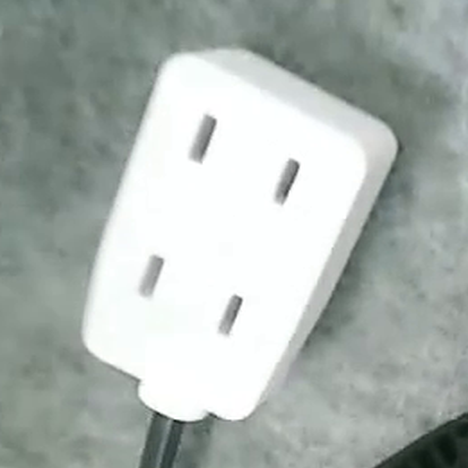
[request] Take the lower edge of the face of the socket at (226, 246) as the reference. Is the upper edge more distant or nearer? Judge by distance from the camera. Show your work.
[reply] Normal (right, down, forward): [-0.37, 0.24, -0.90]
Result: nearer
